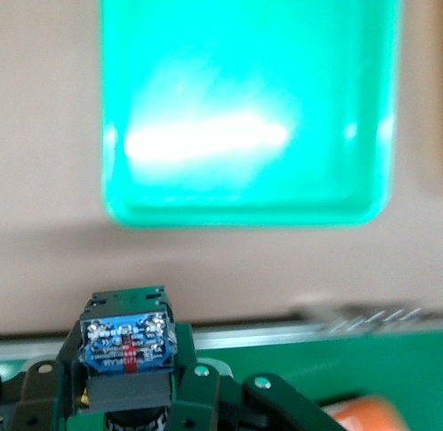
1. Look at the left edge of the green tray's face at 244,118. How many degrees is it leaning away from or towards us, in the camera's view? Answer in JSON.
{"direction": "towards", "degrees": 13}
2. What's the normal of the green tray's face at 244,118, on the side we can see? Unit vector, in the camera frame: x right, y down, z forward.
(0.17, 0.08, -0.98)
